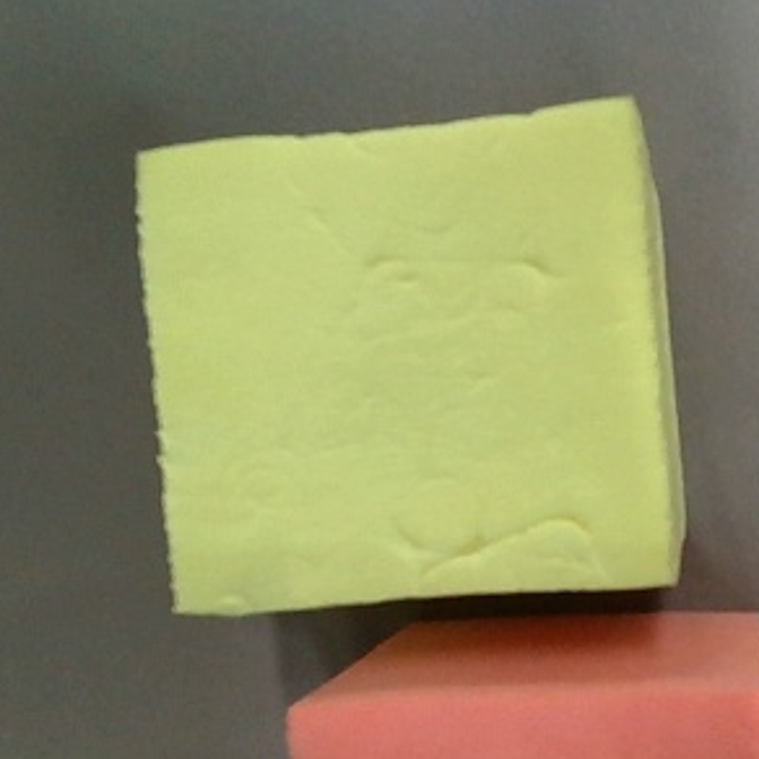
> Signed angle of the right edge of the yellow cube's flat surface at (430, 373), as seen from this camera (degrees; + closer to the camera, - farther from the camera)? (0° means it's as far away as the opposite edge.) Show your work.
Normal (right, down, forward): (-0.29, -0.05, -0.96)
Result: 14
